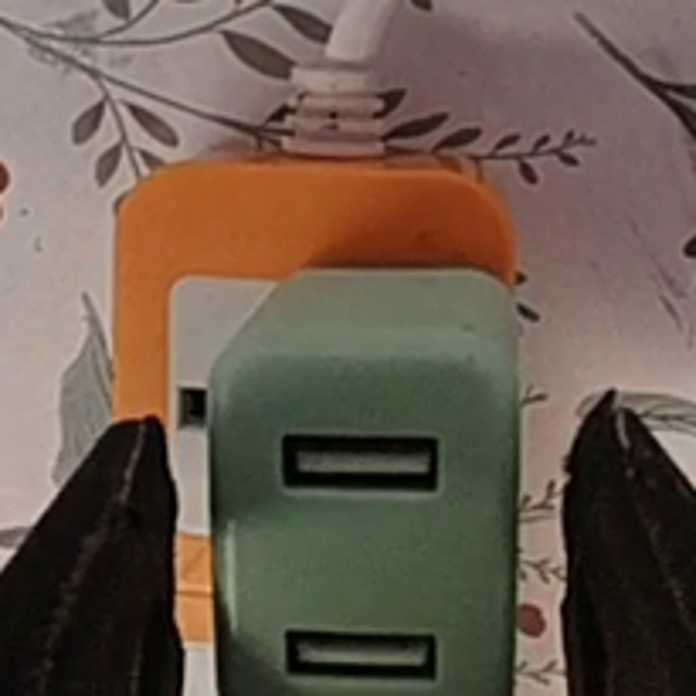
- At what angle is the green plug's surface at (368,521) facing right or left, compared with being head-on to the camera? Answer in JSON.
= {"direction": "left", "degrees": 6}
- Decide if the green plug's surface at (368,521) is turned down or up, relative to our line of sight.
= Down.
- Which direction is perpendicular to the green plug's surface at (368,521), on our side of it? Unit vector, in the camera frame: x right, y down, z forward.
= [-0.11, 0.21, -0.97]
